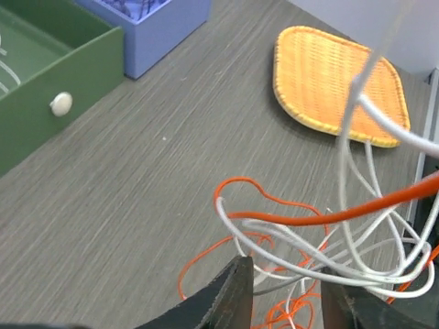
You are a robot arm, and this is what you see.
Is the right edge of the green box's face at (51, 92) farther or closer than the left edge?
farther

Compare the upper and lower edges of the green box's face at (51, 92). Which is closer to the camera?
the upper edge

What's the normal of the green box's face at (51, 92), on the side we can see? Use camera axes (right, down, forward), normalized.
(0.85, 0.49, -0.18)

